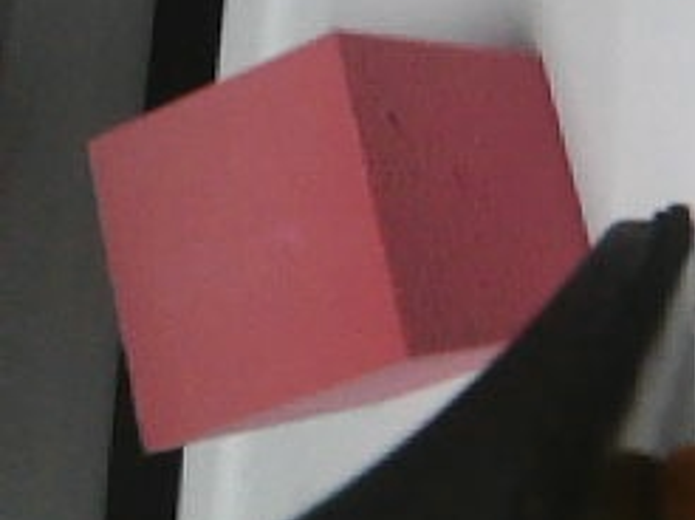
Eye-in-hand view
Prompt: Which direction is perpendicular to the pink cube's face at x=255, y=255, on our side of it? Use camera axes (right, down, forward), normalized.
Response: x=-0.67, y=0.04, z=-0.74

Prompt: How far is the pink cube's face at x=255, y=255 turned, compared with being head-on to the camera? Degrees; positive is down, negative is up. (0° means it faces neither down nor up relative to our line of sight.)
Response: 2

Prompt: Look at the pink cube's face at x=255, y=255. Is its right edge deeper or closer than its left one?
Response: Closer.

